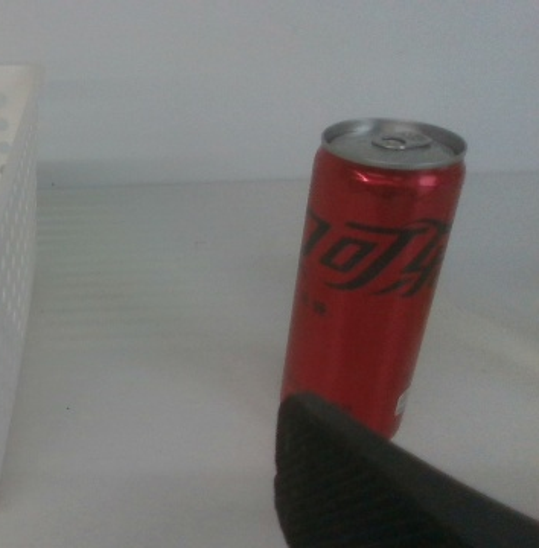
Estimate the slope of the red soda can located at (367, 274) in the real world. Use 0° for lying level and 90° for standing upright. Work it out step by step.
Ends: lower (337, 422); upper (399, 120)
Axis, upper to lower (right, down, forward): x=-0.11, y=0.87, z=0.49
Up: x=0.09, y=-0.87, z=-0.49
Result: 89°
